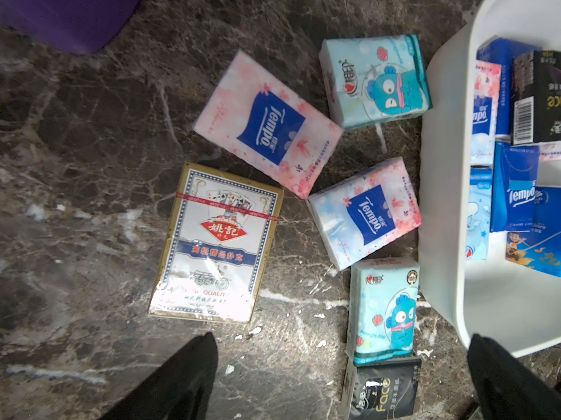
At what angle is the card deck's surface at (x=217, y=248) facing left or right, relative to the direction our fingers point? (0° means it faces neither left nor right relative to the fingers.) 20° right
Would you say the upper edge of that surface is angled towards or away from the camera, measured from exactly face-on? towards
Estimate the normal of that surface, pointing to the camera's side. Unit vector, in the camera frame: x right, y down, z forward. [0.07, 0.12, -0.99]
